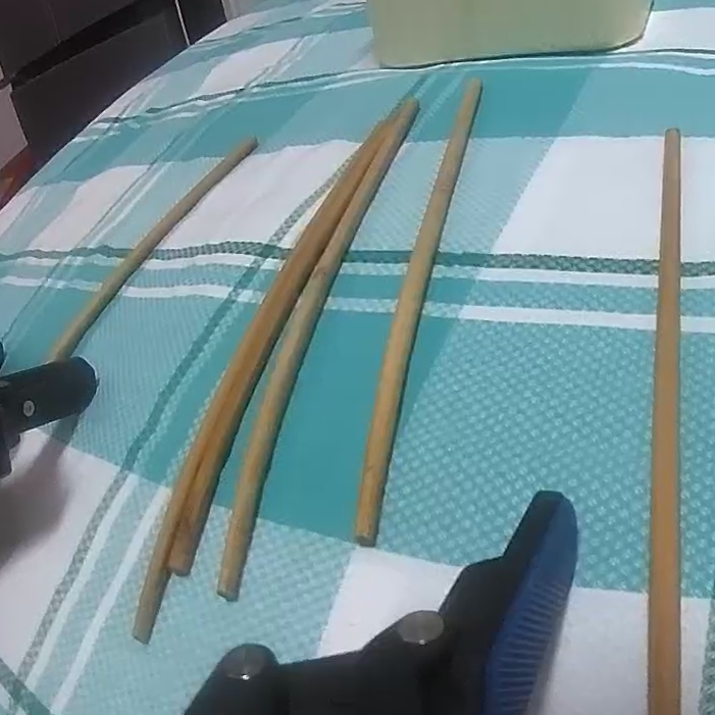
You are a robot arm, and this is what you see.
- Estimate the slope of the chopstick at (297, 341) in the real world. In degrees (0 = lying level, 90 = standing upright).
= 0°
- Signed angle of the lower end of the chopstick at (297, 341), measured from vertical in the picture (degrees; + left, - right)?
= 21
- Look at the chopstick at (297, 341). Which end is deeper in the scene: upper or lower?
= Upper
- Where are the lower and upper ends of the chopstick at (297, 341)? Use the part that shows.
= (222, 596) and (415, 102)
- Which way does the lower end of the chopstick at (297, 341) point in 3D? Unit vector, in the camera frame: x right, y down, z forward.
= (-0.24, 0.74, -0.63)
